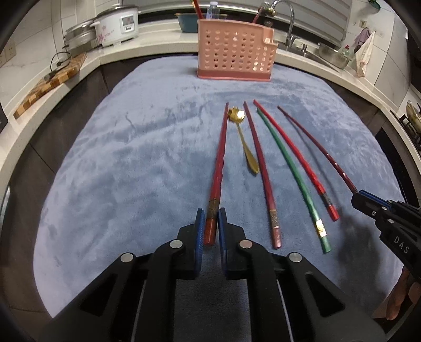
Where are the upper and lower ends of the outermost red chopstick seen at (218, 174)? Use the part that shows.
(227, 102) and (207, 245)

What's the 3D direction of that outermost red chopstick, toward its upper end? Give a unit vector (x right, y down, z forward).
[0.13, -0.76, 0.64]

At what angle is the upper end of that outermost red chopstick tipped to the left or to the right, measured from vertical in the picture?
8° right.

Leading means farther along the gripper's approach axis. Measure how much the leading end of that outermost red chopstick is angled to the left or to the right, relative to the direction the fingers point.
9° right.

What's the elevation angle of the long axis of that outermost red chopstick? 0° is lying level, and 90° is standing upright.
6°.

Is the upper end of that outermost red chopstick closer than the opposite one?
No.

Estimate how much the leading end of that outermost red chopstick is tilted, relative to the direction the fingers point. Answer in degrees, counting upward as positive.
35

